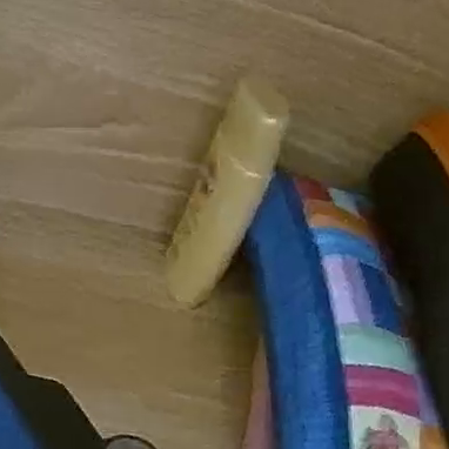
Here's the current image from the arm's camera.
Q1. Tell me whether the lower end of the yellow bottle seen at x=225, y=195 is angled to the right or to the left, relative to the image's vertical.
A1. Left

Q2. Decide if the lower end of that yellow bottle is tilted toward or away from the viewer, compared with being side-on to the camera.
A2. Away

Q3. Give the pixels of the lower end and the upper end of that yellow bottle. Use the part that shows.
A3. x=175, y=303 and x=267, y=84

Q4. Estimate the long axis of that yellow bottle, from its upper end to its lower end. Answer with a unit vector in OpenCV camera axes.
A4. x=-0.38, y=0.78, z=0.50

